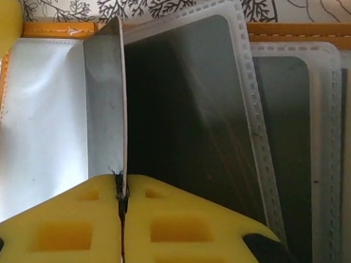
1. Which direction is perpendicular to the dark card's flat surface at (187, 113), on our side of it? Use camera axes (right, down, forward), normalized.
x=-0.57, y=0.16, z=-0.81
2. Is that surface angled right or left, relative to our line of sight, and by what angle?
left by 33 degrees
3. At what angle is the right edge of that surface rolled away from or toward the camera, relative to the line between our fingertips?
toward the camera by 43 degrees
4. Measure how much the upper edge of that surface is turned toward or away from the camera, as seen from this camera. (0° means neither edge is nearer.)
toward the camera by 9 degrees
